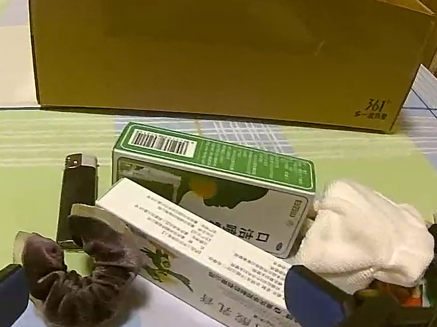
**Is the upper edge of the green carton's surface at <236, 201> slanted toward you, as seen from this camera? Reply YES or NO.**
YES

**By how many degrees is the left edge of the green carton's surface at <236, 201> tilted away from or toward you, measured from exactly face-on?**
6 degrees away from me

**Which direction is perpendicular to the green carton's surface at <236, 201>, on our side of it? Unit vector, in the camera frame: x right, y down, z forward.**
(-0.11, 0.55, -0.83)

